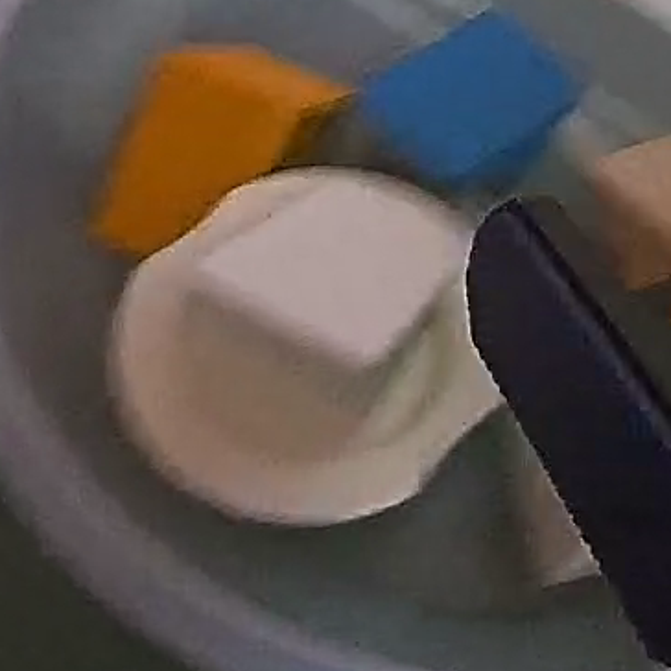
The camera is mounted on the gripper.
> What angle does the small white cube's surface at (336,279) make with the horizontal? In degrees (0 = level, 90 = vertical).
7 deg.
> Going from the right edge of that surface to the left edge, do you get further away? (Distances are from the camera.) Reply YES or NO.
NO
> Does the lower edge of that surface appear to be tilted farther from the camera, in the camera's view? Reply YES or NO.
NO
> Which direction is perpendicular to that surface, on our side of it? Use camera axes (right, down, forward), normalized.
x=0.19, y=-0.39, z=-0.90
